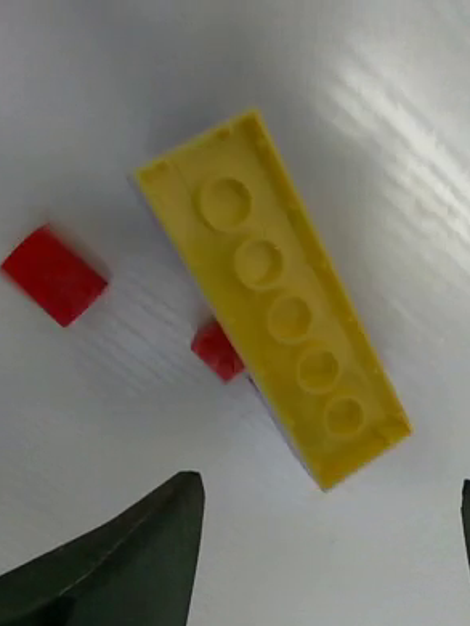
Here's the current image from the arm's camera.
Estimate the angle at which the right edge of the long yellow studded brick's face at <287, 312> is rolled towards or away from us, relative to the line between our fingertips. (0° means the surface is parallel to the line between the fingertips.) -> away by 10°
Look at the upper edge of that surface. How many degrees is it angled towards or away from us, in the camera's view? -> towards by 17°
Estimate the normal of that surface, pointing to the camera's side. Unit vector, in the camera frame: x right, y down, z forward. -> [0.03, 0.28, -0.96]
